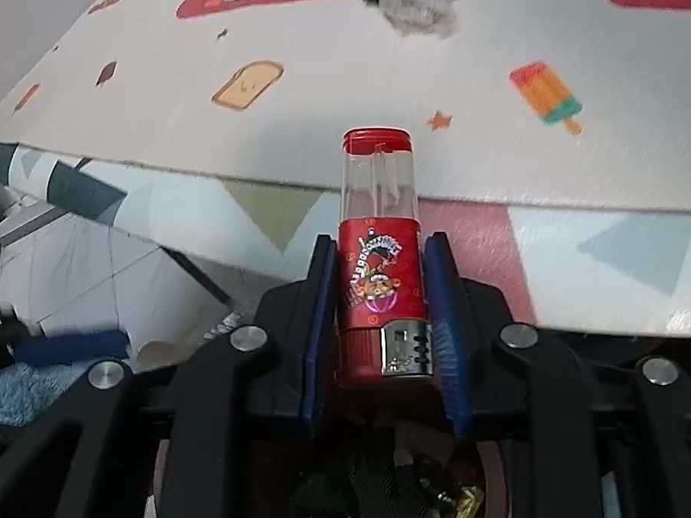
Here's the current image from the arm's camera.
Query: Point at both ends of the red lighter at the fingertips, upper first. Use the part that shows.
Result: [376, 127] and [384, 384]
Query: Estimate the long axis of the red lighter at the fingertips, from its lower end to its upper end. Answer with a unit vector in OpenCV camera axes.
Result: x=0.01, y=-0.91, z=0.43
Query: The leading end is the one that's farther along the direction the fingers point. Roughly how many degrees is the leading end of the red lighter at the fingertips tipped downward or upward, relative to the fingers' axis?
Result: upward by 35 degrees
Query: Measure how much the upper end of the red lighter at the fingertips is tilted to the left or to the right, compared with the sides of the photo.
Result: to the left by 2 degrees
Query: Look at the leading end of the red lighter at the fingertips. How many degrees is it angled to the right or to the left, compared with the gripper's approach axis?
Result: to the left by 2 degrees
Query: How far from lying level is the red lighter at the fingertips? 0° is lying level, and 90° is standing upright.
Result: 6 degrees
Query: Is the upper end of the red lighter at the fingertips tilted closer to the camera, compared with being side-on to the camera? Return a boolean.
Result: false
